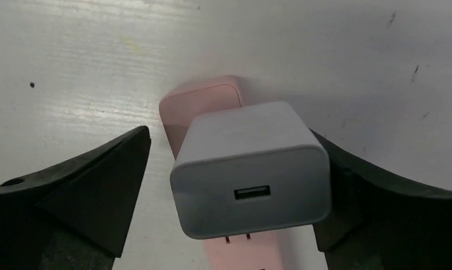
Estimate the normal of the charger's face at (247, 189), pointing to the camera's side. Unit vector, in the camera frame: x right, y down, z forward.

[-0.02, 0.33, -0.95]

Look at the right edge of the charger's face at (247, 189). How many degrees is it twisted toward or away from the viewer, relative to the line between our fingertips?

1° away from the viewer

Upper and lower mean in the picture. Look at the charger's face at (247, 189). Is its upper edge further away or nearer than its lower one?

nearer

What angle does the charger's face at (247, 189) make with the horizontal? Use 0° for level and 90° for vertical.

3°

